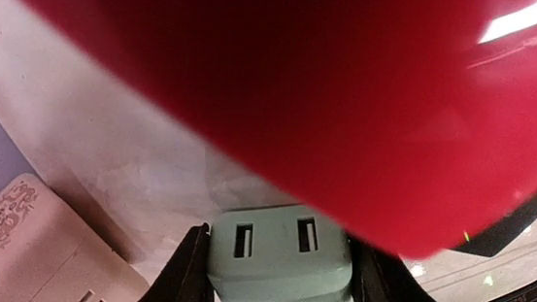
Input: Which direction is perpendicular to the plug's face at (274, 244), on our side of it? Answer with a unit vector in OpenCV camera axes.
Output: [-0.03, -0.74, -0.67]
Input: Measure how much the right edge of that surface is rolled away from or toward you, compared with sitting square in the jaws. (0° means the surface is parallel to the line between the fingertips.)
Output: 0°
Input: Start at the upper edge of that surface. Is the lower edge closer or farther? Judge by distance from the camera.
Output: Closer
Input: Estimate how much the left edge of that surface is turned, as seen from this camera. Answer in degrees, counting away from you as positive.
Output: 1
